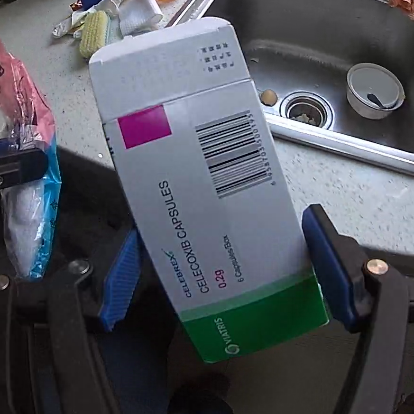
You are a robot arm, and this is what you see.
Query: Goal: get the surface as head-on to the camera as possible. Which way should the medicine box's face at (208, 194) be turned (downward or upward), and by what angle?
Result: turn it 8° up
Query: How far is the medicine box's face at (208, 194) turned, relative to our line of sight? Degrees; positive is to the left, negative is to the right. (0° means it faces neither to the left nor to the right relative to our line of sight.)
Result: -5
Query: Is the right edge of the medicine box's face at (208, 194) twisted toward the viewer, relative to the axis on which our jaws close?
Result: no
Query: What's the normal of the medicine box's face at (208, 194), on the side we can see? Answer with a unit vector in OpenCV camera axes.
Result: (0.07, 0.18, -0.98)
